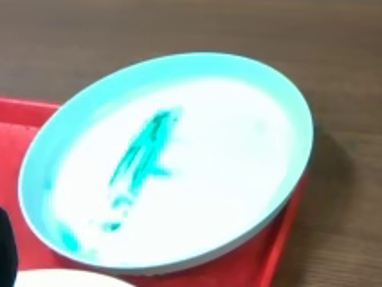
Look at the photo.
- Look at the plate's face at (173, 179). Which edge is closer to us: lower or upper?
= The lower edge.
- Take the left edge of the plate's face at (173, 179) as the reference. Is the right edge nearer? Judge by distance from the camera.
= Yes.
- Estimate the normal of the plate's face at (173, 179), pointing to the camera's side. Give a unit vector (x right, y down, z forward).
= [-0.18, -0.71, -0.68]
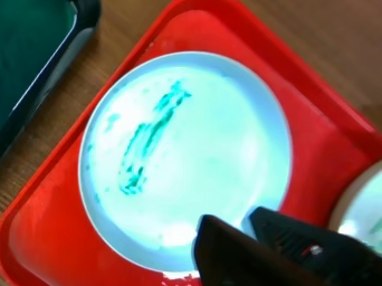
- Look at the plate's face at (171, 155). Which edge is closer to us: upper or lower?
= The upper edge.
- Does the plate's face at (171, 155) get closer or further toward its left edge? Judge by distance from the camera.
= Closer.
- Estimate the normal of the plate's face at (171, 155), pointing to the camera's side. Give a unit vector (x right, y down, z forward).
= [0.49, 0.17, -0.86]
